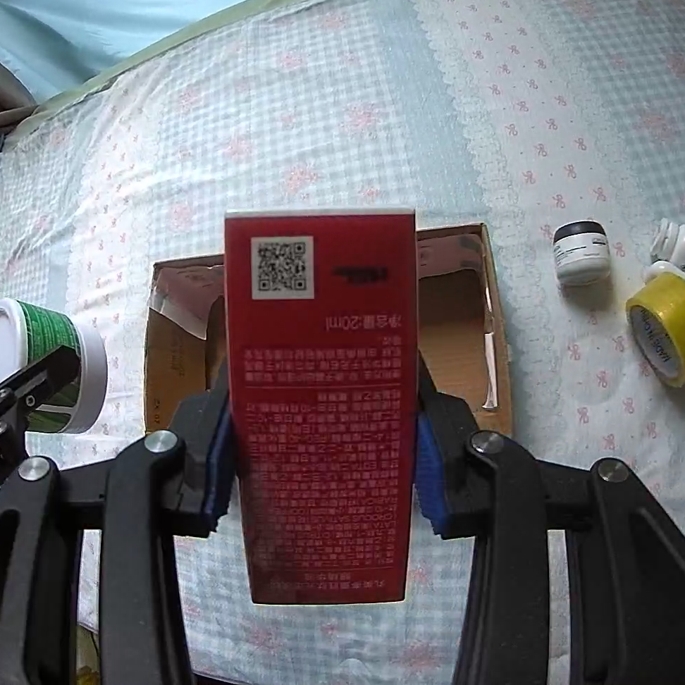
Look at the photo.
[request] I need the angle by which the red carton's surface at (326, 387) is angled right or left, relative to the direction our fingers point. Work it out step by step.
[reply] Normal (right, down, forward): x=0.01, y=0.15, z=-0.99
Fingers: x=-0.05, y=-0.46, z=0.89
Result: left by 3 degrees
